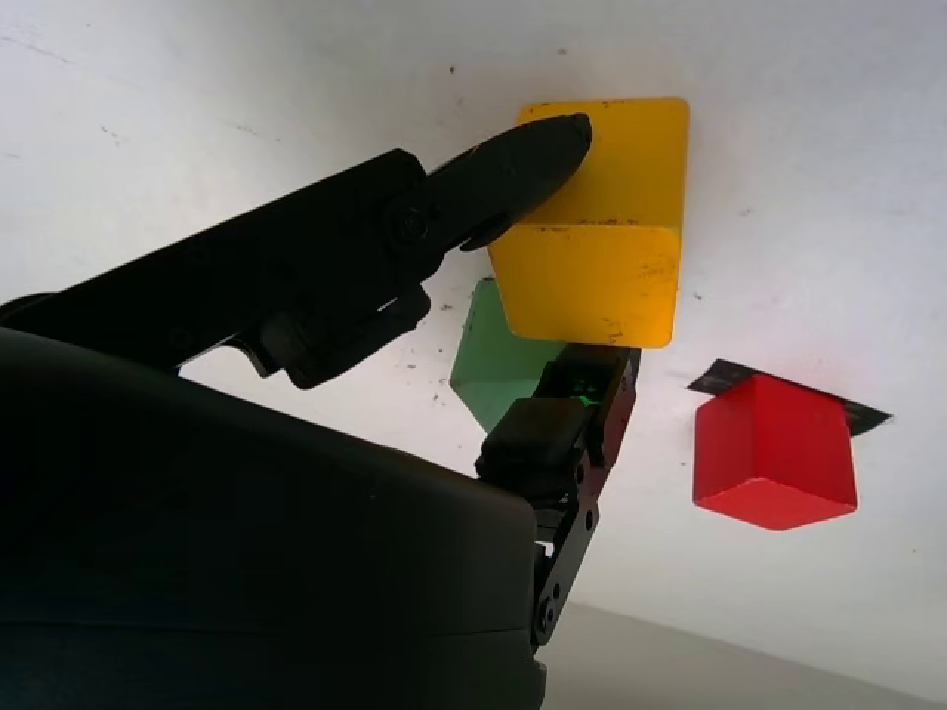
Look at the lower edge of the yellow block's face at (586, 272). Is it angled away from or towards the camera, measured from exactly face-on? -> Away.
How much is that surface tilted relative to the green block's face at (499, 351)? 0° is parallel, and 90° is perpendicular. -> 82°.
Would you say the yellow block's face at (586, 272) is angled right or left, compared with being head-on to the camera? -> Left.
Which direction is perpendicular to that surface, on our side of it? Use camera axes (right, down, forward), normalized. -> [-0.27, 0.78, -0.57]
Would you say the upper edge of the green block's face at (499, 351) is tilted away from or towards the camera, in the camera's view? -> Away.
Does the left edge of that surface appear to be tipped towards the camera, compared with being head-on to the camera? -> No.
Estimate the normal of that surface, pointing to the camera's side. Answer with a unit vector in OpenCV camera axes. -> [-0.52, -0.50, -0.69]
